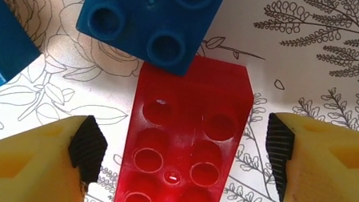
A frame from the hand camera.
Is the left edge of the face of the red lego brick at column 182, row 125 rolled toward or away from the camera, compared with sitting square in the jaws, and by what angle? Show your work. Normal (right, down, forward): (-0.10, 0.56, -0.82)
Line between the fingertips: (1.00, -0.02, 0.00)
Result: Away from the camera by 6°
